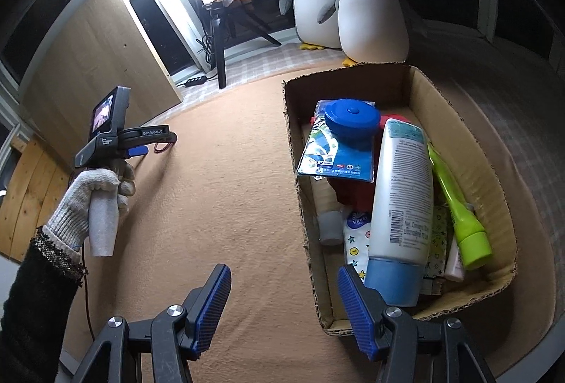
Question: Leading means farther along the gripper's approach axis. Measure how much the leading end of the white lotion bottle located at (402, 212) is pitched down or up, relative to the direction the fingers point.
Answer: up by 62°

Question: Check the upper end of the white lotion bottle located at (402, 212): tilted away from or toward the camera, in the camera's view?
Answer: away

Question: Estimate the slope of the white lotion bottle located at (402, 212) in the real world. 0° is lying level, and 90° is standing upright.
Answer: 7°

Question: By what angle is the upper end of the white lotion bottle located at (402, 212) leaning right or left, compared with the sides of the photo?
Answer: right by 4°

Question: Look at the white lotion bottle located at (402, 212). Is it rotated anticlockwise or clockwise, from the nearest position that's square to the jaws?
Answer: clockwise

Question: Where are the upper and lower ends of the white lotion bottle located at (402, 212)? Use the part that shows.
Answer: (402, 118) and (388, 304)

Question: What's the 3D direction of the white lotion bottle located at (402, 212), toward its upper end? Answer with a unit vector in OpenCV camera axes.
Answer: [0.23, -0.93, 0.31]

